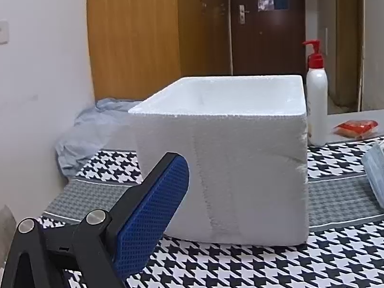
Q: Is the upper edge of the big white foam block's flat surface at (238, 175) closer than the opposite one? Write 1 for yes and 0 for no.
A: 1
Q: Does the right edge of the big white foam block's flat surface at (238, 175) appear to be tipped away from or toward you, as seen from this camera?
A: toward
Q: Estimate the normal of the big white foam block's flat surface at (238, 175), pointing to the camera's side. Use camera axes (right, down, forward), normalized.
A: x=-0.32, y=0.42, z=-0.85
